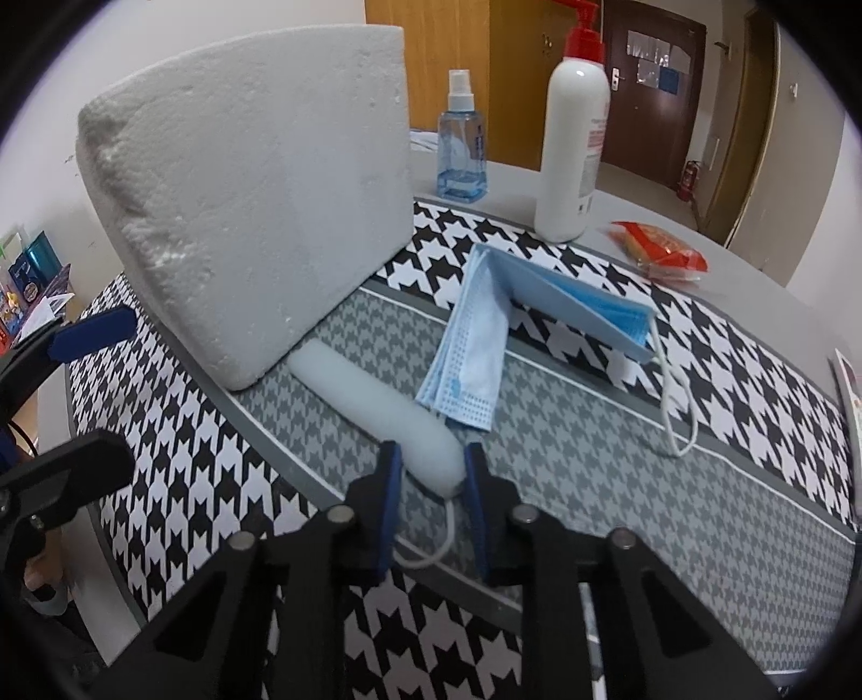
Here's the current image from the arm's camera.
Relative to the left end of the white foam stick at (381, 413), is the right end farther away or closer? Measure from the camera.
Closer.
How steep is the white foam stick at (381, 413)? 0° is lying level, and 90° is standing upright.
3°.
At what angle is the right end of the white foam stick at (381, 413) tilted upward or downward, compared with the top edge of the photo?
Down by 37°.
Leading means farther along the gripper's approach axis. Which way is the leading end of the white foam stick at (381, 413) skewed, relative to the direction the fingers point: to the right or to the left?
Left.
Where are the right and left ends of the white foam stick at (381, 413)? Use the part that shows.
(469, 477) and (296, 346)
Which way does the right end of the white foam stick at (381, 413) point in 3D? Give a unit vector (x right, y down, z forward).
[0.76, 0.43, -0.48]
